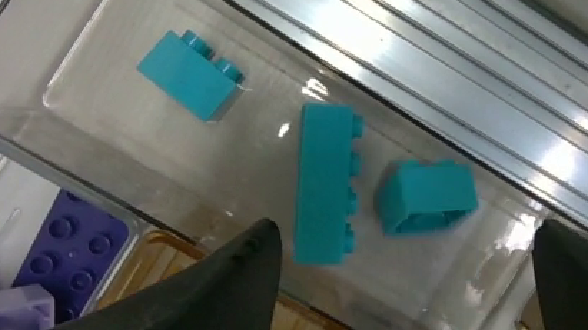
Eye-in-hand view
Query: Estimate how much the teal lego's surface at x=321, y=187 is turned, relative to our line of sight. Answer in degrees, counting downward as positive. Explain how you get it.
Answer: Normal (right, down, forward): x=0.00, y=0.08, z=-1.00
Result: 7
